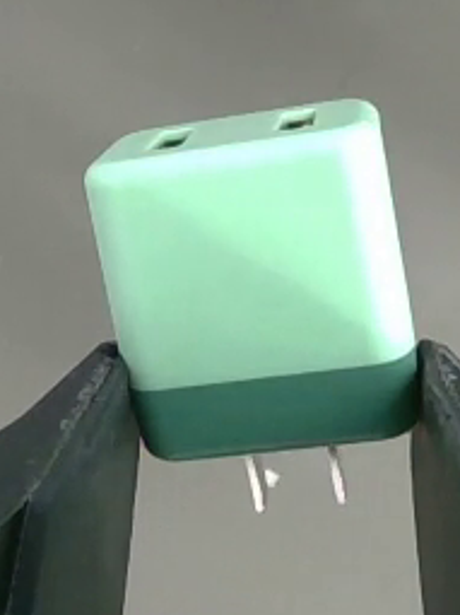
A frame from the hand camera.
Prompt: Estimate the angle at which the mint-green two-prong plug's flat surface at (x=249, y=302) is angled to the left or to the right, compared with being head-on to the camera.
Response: 4° left

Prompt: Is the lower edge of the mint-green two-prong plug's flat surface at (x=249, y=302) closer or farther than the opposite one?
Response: farther

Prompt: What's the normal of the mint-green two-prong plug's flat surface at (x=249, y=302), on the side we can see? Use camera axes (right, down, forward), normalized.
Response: x=-0.09, y=0.32, z=-0.94

